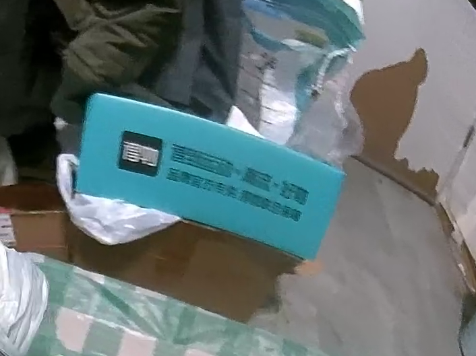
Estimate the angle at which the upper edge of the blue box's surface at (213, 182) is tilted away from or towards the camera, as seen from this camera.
18 degrees towards.
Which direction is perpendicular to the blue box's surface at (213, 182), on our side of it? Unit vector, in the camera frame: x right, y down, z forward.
(0.17, 0.30, -0.94)
